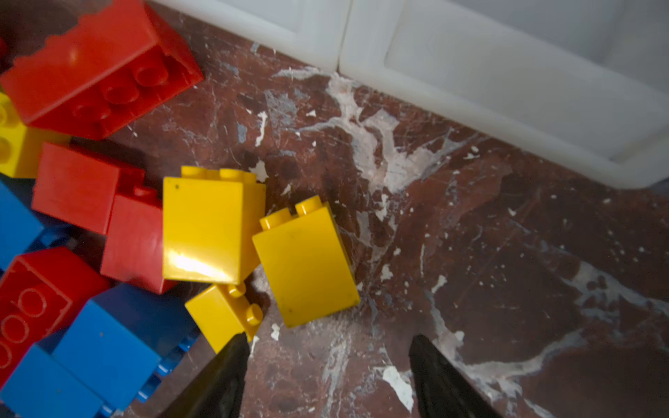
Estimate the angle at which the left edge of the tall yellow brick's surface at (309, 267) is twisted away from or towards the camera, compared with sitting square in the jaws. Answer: 3° away
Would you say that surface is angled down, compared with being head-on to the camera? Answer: yes
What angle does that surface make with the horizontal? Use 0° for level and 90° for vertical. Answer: 0°
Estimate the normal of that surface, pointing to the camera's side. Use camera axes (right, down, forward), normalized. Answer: (0.00, 0.09, -1.00)
